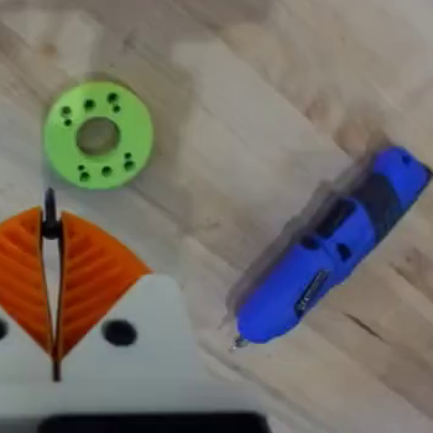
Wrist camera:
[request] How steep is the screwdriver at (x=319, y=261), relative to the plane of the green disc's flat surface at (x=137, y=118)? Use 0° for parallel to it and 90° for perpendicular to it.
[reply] 2 degrees
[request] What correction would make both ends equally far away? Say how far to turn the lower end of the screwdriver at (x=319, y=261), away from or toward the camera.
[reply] turn it 5 degrees toward the camera
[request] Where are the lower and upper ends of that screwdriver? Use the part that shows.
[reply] (x=231, y=349) and (x=422, y=158)
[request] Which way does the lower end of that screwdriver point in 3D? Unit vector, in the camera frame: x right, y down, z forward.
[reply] (-0.62, 0.77, 0.14)
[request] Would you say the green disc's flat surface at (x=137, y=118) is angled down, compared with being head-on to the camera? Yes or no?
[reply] yes
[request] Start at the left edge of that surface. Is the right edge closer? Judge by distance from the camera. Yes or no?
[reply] no
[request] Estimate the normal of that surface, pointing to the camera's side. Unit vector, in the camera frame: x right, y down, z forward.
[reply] (0.28, 0.41, -0.86)
